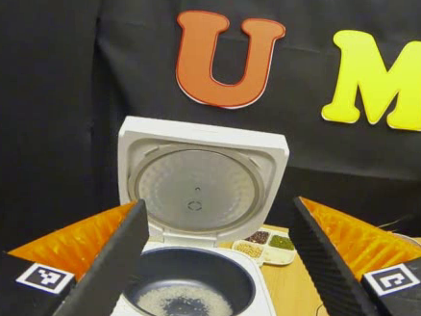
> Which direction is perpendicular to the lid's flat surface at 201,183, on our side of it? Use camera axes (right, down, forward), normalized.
x=-0.06, y=0.56, z=-0.82
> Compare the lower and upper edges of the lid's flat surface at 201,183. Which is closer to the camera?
upper
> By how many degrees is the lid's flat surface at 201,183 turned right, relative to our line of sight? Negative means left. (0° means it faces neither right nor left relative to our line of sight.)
-6
